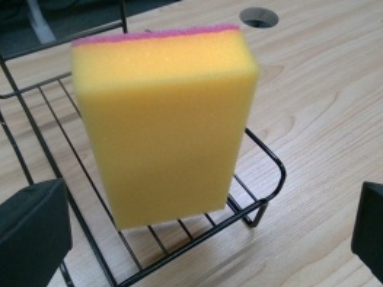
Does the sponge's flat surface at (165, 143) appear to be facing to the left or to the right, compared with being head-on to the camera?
To the right.
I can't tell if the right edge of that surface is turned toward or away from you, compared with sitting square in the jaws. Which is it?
Away from me.
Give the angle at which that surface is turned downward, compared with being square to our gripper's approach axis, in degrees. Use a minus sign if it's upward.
36
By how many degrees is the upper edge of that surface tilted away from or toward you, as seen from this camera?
Toward me by 48 deg.
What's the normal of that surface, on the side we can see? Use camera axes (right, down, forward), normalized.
(0.25, 0.72, -0.64)
